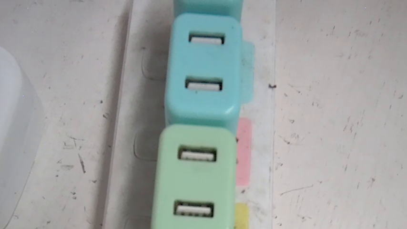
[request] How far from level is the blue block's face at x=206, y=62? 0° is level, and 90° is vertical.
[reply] 2 degrees.
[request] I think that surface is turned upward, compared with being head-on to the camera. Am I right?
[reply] Yes.
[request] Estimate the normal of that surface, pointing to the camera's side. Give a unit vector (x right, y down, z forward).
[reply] [0.08, -0.63, -0.77]
